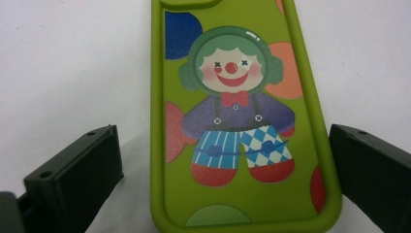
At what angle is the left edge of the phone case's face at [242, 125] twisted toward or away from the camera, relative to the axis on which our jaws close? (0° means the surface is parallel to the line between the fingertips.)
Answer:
2° away
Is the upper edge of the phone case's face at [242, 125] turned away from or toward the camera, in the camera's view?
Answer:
away
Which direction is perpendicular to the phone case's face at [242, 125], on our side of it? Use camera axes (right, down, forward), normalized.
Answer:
[-0.03, -0.31, -0.95]
